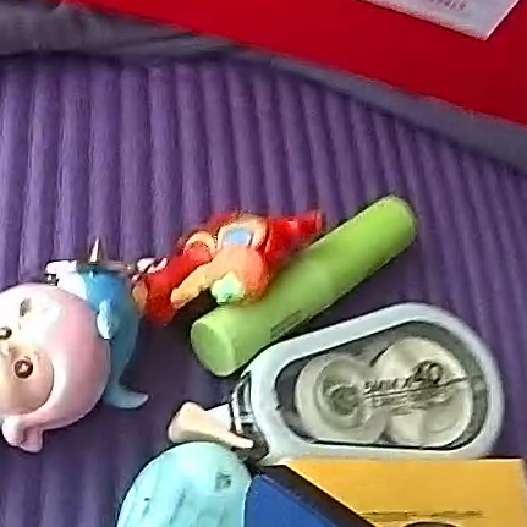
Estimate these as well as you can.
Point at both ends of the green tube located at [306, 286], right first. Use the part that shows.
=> [411, 206] and [199, 364]
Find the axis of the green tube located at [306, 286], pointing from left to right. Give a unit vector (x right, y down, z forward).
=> [0.66, -0.44, 0.61]
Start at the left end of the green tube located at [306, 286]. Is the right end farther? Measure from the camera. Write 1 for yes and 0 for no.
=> 1
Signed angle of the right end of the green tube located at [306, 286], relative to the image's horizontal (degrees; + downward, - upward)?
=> -37
